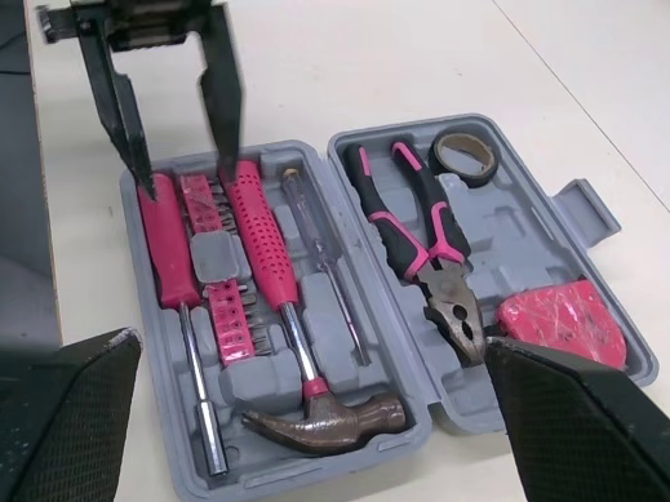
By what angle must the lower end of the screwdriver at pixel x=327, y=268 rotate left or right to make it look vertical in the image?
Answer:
Turn it 23 degrees left.
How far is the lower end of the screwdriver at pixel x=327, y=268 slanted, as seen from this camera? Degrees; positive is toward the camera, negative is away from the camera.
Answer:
32
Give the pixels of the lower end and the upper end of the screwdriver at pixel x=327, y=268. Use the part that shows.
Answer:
x=368, y=364 and x=285, y=170
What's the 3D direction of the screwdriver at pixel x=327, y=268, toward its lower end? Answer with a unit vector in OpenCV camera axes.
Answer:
(0.35, 0.77, -0.53)
